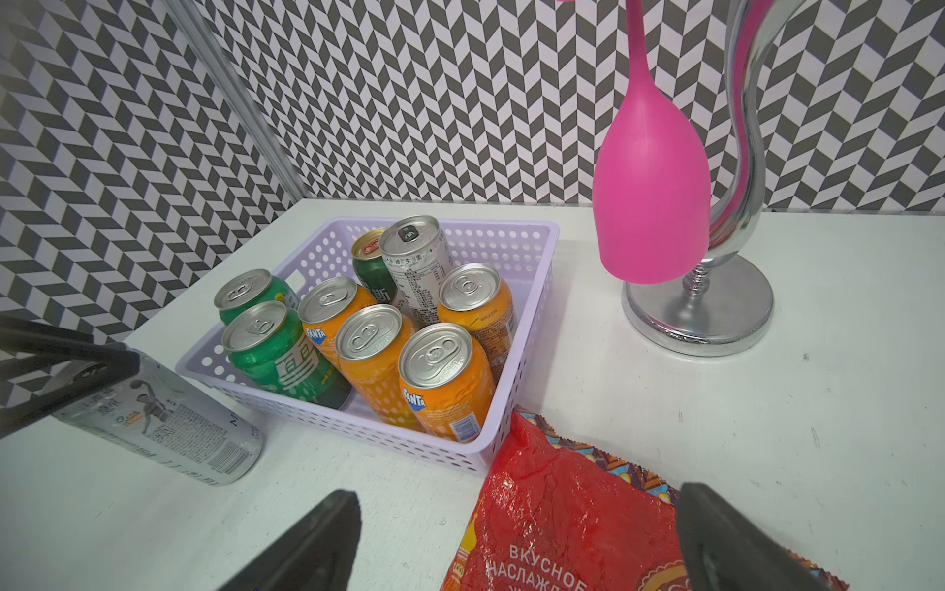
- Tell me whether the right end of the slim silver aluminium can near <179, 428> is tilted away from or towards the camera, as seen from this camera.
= away from the camera
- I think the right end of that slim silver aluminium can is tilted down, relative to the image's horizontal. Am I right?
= yes
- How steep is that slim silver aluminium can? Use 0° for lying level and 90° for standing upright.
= 85°
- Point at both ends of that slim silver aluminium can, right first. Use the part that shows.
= <248, 470> and <96, 378>
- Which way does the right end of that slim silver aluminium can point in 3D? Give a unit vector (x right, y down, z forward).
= x=0.12, y=0.71, z=0.70
